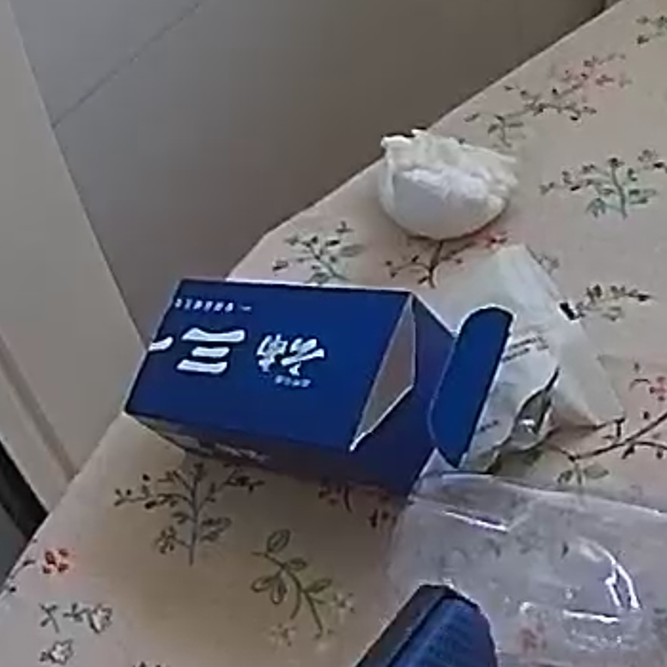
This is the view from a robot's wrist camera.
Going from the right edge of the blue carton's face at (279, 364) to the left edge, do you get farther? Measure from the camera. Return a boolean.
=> True
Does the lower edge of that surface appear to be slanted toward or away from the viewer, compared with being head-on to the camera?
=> Toward.
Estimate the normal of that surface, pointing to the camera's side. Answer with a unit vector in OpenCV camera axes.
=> [-0.48, -0.55, -0.68]
